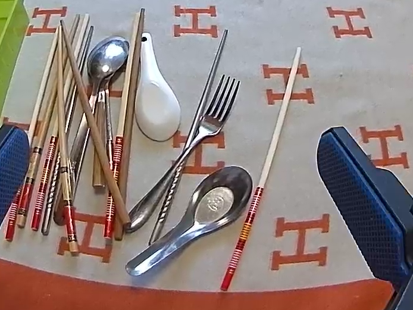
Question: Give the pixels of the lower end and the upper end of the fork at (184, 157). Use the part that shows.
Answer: (125, 231) and (239, 80)

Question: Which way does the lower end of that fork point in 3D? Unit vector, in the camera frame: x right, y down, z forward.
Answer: x=-0.56, y=0.79, z=-0.25

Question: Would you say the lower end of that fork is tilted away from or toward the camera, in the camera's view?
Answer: Toward the camera

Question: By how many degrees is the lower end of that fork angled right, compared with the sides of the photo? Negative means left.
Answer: -37

